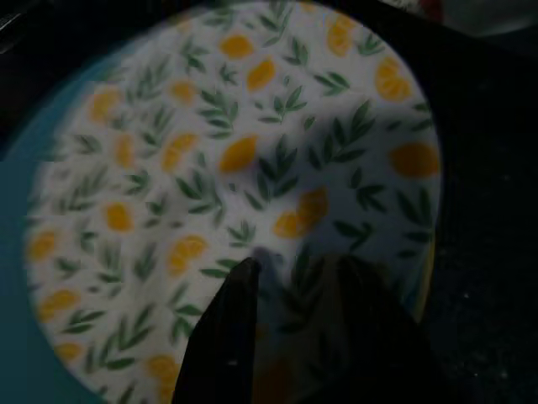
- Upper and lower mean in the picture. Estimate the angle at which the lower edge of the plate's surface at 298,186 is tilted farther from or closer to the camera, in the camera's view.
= Closer by 23 deg.
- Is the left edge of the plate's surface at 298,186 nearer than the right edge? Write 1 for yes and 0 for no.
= 0
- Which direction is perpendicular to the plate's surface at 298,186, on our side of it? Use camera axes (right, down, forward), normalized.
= [-0.38, -0.33, -0.87]
